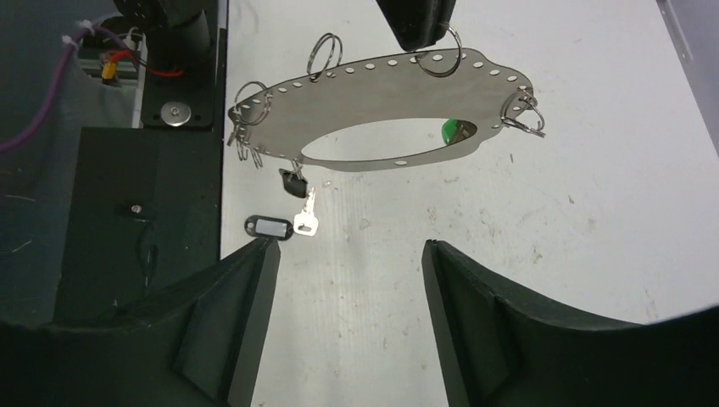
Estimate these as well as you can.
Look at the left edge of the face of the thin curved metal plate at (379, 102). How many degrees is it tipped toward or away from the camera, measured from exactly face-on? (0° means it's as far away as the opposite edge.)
Toward the camera by 3 degrees

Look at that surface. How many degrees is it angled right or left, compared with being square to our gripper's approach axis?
0 degrees

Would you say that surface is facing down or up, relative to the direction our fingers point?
Down

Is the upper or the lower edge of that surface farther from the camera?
The lower edge

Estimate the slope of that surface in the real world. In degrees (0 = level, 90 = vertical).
77 degrees

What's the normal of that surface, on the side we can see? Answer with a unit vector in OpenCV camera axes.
[0.01, 0.85, -0.53]

